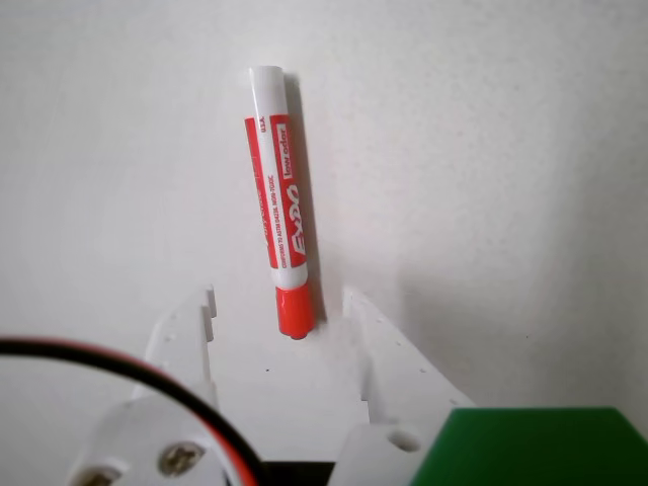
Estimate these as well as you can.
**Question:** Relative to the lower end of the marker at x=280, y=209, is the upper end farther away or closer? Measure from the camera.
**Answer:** Closer

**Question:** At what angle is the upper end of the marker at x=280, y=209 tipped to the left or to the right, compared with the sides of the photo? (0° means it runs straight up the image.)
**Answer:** 8 deg left

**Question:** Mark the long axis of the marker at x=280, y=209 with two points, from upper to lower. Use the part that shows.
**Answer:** x=260, y=66 and x=298, y=339

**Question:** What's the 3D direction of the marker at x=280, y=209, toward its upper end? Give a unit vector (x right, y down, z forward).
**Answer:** [-0.09, -0.94, -0.33]

